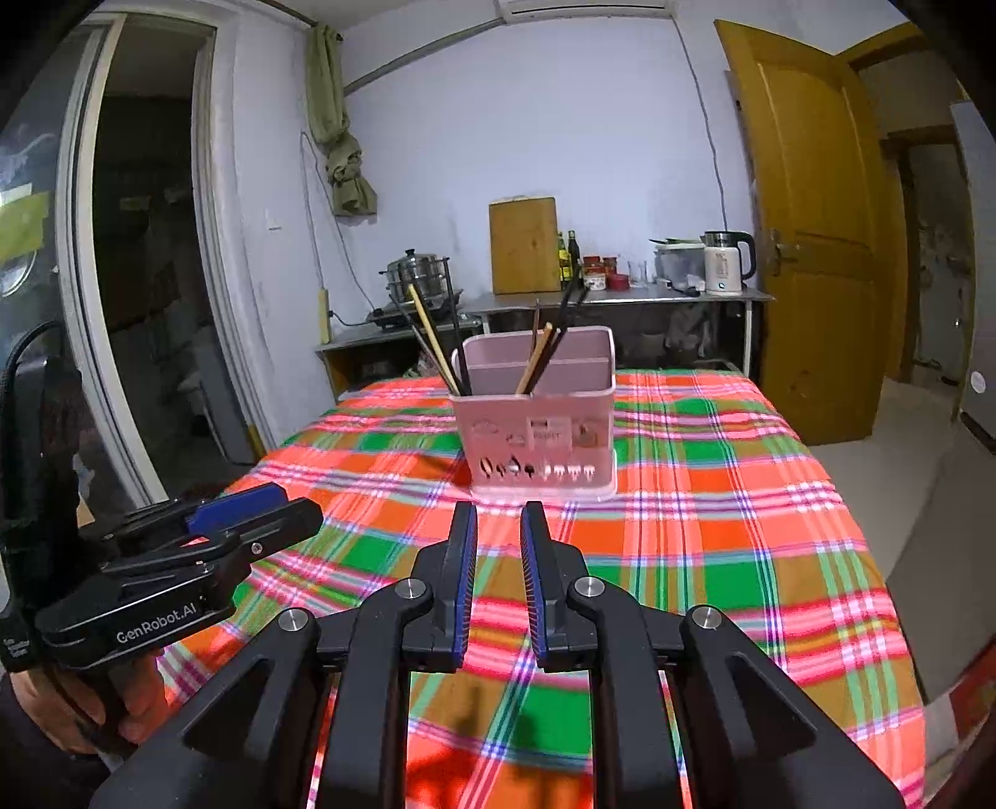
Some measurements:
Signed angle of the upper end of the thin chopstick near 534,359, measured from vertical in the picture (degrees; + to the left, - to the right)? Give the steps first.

Ends: upper 551,323; lower 518,395
Result: -25

